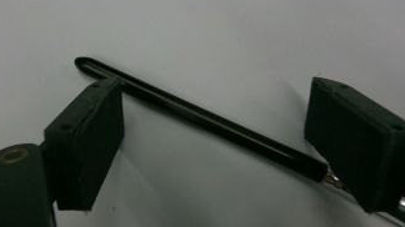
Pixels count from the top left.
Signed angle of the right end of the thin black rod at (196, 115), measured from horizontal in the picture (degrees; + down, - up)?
25
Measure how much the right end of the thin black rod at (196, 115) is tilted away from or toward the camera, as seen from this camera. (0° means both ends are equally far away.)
5° toward
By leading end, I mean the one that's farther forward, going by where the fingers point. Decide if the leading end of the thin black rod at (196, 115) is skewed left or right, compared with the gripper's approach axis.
left
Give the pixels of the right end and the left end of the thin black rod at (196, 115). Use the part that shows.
(325, 176) and (76, 58)
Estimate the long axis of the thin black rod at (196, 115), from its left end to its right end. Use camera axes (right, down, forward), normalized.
(0.90, 0.42, -0.06)
